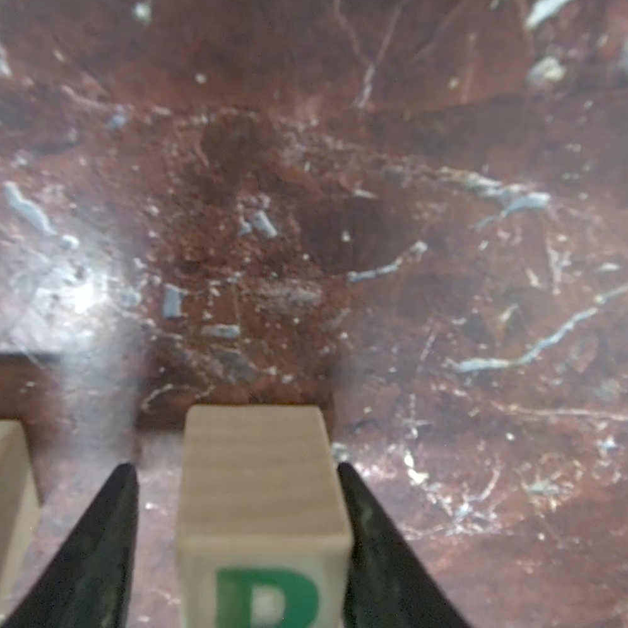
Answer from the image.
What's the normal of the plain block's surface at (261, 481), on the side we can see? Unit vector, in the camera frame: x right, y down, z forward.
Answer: x=0.13, y=-0.81, z=-0.57
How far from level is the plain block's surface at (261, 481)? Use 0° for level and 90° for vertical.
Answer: 86°.
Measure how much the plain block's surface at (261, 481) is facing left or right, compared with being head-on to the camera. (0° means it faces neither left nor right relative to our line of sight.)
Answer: 5° right.
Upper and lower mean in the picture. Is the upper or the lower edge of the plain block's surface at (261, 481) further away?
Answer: The upper edge.
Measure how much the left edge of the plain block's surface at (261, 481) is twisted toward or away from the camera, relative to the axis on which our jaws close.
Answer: 2° toward the camera.
